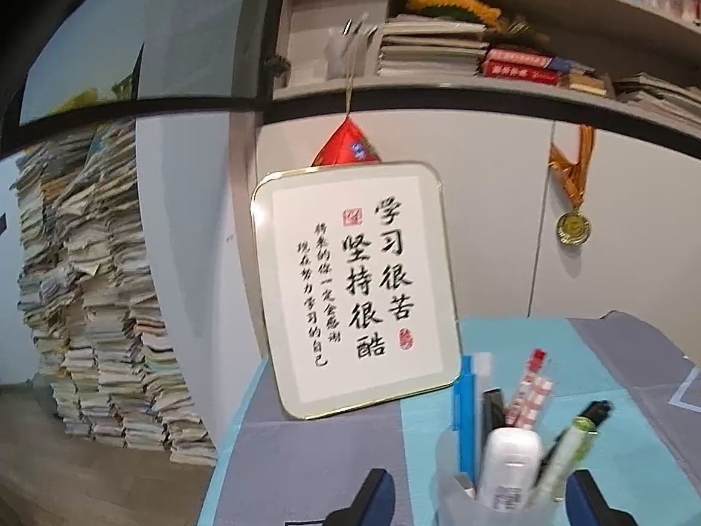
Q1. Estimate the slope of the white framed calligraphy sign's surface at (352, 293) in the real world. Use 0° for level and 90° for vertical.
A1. 64 deg

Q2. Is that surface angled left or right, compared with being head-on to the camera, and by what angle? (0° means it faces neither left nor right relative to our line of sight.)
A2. 6 deg right

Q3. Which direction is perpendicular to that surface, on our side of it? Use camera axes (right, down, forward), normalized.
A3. x=0.10, y=-0.15, z=-0.98

